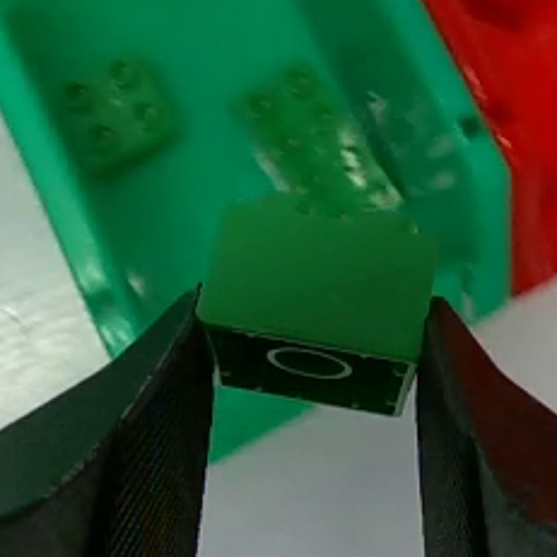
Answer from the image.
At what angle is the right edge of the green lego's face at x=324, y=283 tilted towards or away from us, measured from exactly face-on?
5 degrees towards us

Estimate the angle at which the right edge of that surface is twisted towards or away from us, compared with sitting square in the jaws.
3 degrees towards us

